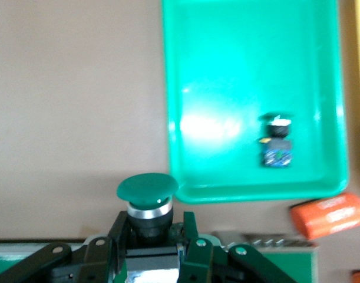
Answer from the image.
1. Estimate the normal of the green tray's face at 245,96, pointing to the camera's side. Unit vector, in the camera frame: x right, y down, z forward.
x=0.03, y=-0.03, z=-1.00
